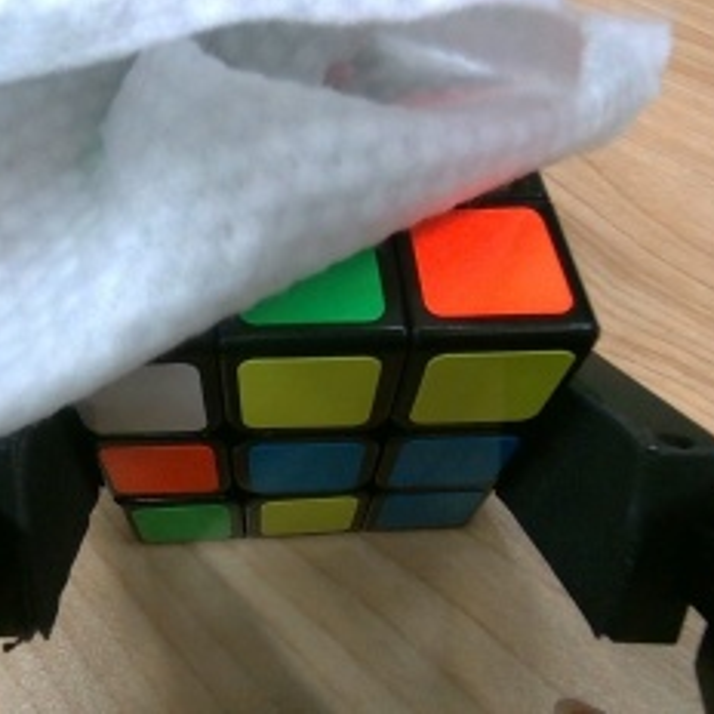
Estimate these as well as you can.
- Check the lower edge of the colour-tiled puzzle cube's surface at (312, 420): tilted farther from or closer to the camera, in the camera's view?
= farther
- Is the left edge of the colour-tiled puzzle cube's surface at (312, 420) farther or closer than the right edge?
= closer
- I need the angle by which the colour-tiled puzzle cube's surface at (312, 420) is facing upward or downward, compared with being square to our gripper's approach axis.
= down by 32°
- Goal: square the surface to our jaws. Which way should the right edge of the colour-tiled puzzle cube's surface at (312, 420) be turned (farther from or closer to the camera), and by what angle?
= turn it closer to the camera by 1°
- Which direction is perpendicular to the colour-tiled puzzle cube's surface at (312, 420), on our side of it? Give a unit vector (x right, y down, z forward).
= [0.14, 0.77, -0.62]
